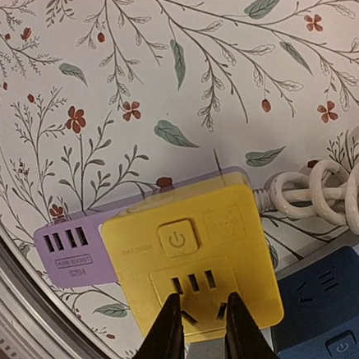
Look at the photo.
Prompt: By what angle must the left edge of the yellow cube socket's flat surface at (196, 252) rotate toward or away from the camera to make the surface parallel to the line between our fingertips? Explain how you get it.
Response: Normal (right, down, forward): (-0.14, 0.10, -0.99)
Line between the fingertips: (1.00, -0.02, -0.08)
Result: Turn it 4 deg toward the camera

